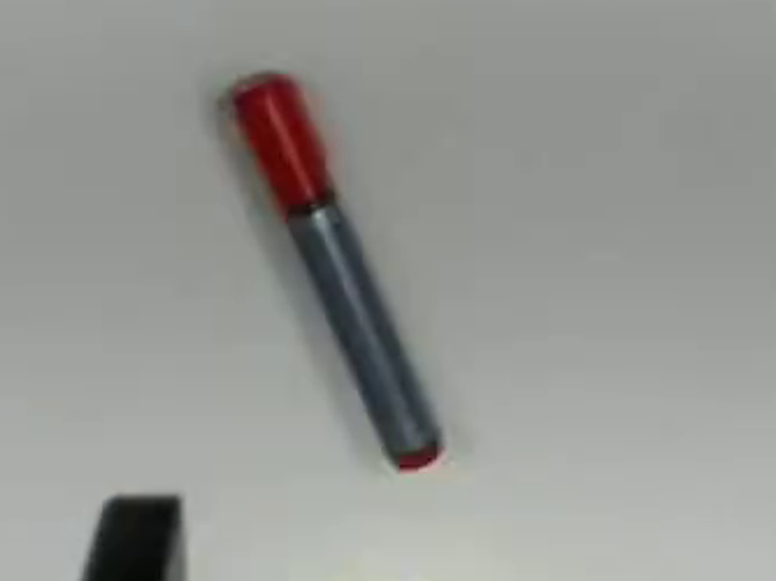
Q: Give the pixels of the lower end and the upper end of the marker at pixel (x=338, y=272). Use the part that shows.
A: (x=424, y=468) and (x=250, y=75)
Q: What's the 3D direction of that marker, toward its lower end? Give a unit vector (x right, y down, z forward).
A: (0.37, 0.85, 0.37)
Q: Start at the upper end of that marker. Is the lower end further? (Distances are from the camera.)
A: yes
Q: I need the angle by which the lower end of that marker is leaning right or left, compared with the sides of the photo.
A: 24 degrees right
